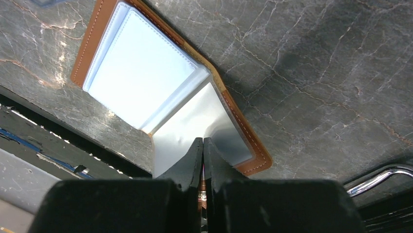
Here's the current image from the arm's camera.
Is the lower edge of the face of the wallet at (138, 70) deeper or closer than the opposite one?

deeper

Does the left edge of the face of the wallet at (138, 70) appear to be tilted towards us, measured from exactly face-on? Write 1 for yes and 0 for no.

0

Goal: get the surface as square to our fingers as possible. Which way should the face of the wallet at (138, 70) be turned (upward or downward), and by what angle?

turn it 14° downward

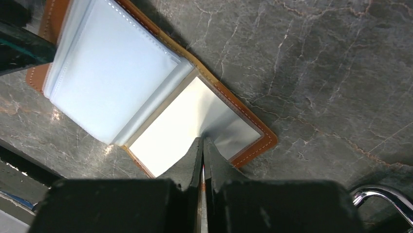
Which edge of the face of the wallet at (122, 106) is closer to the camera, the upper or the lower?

the upper edge

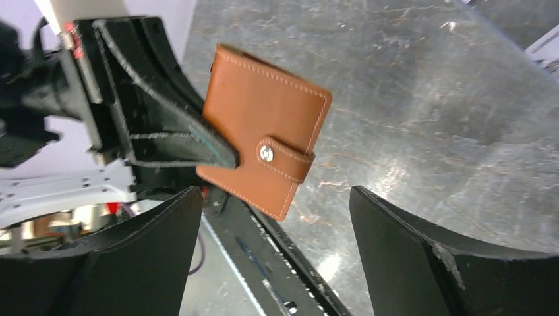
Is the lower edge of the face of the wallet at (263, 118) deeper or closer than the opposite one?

deeper

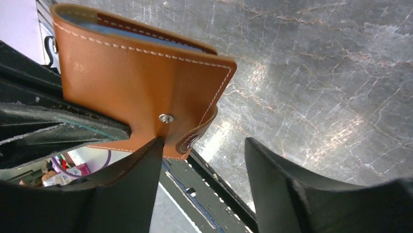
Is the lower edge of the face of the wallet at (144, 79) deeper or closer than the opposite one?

deeper

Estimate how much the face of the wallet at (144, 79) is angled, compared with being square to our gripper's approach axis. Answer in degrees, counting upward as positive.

-2

